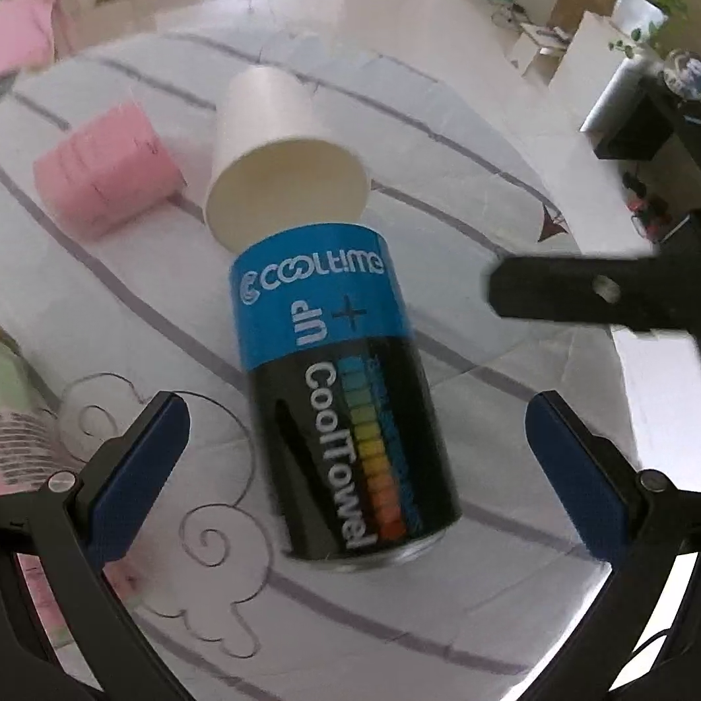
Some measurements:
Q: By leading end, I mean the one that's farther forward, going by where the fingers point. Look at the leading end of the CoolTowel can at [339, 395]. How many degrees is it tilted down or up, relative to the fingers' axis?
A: 51 degrees up
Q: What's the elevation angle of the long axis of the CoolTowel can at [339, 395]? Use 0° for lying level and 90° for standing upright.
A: 2 degrees
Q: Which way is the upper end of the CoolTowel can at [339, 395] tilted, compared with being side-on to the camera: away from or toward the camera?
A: away from the camera
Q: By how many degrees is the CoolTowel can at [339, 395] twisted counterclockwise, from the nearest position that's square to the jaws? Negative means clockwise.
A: 16
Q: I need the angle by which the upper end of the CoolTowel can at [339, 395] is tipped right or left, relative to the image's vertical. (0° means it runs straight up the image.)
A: 12 degrees left
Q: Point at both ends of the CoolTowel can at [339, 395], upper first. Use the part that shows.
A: [304, 225] and [378, 562]
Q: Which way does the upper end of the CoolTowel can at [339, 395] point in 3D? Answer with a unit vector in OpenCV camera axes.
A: [-0.21, -0.95, 0.22]
